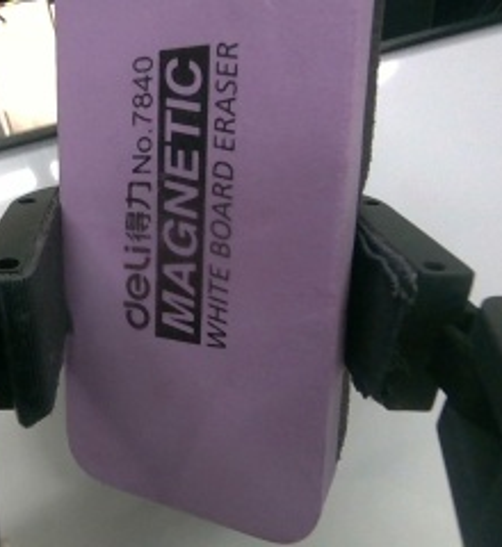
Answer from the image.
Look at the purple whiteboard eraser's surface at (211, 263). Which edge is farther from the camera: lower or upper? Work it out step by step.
Normal (right, down, forward): x=-0.22, y=0.22, z=-0.95
Result: lower
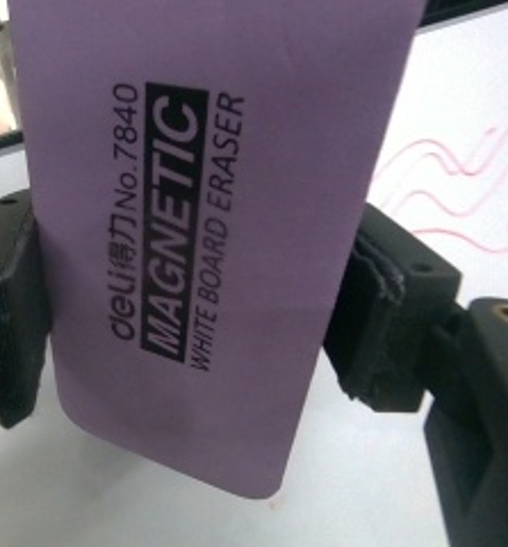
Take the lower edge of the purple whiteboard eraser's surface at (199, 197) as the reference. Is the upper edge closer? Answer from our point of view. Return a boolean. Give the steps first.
Normal (right, down, forward): x=-0.17, y=0.44, z=-0.88
Result: true
